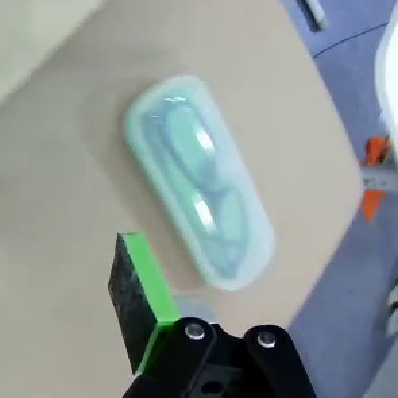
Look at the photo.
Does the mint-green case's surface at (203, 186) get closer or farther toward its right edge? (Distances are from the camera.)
farther
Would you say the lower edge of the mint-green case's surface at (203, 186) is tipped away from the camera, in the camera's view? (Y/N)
Y
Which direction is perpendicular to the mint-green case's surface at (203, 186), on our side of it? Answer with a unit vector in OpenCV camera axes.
(0.70, 0.13, -0.70)
